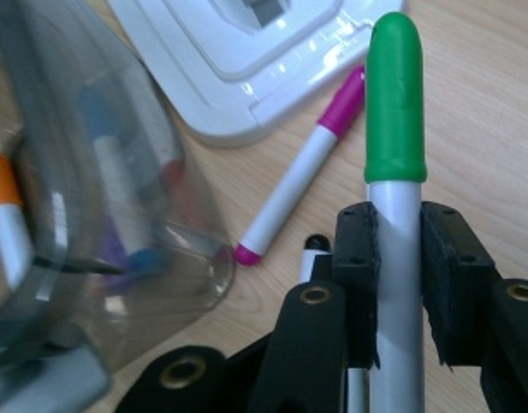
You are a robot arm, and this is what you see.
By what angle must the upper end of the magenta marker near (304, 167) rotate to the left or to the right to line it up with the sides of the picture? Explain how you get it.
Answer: Ends: upper (368, 71); lower (241, 264)
Result: Turn it left by 33 deg
